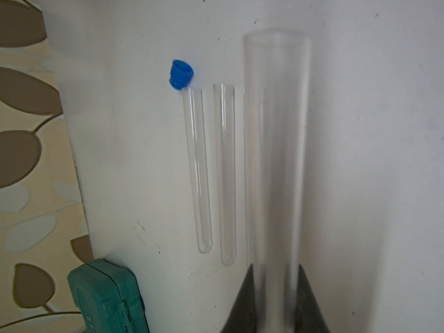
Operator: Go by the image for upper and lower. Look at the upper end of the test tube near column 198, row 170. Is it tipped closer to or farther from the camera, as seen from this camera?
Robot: Closer to the camera
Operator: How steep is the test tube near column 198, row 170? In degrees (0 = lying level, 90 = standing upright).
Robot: 0 degrees
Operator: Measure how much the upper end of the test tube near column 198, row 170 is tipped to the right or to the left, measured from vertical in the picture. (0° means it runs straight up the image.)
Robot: To the left by 5 degrees
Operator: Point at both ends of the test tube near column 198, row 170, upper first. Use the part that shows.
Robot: column 192, row 87 and column 205, row 253
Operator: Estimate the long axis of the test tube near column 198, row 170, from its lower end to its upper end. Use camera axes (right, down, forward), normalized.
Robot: [-0.05, -0.97, -0.23]
